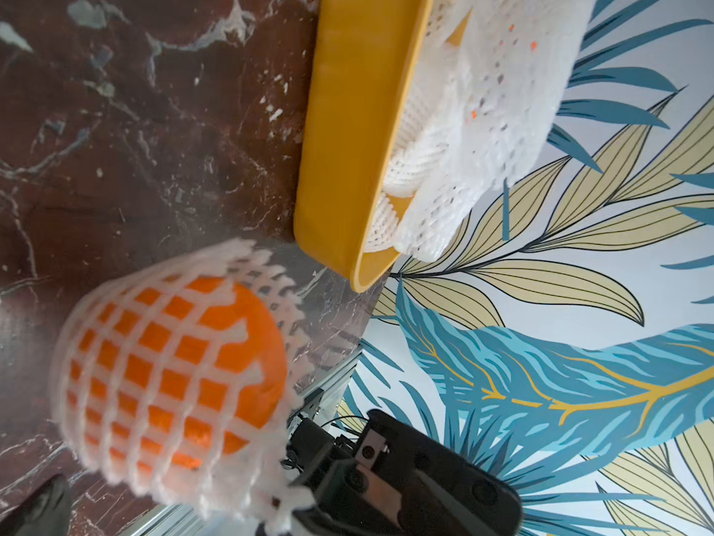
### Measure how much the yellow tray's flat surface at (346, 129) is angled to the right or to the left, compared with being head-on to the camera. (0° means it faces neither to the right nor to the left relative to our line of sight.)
to the left by 39°

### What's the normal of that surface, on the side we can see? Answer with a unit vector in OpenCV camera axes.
(-0.61, 0.31, -0.73)

